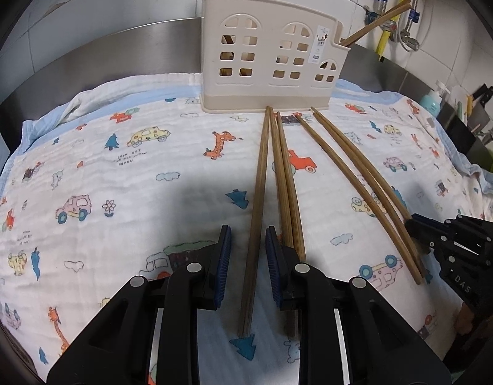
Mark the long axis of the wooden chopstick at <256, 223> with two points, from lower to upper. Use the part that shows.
<242, 337> and <267, 106>
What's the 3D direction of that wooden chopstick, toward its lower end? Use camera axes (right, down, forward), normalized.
x=-0.12, y=0.82, z=-0.56
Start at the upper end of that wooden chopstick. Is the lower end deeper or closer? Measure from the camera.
Closer.
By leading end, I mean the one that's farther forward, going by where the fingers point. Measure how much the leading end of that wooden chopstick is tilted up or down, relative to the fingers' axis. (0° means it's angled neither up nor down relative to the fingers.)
37° up.
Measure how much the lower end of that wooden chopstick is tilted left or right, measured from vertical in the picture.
6° left.
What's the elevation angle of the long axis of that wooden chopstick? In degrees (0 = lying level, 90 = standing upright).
1°.
